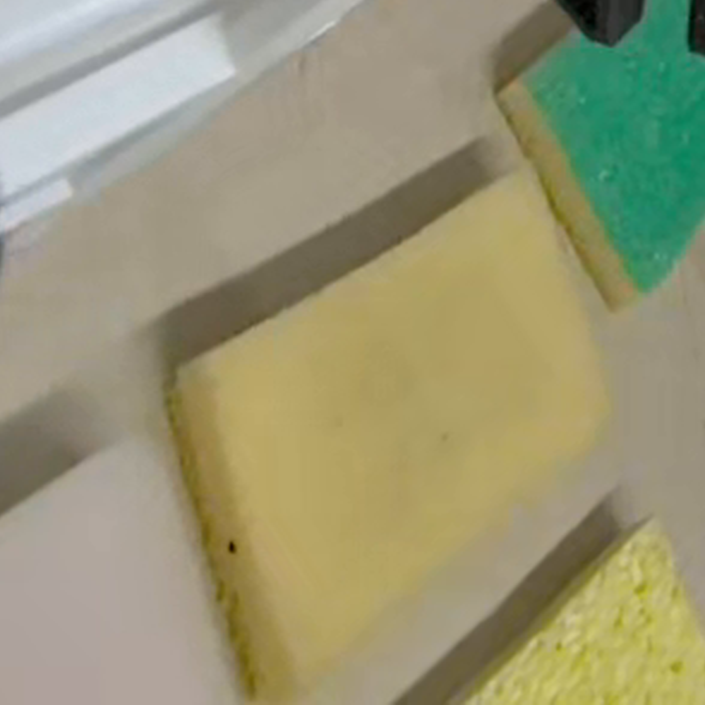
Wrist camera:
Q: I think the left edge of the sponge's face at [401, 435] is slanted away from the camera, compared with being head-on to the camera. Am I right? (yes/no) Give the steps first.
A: Normal (right, down, forward): [0.55, -0.20, -0.81]
Result: no
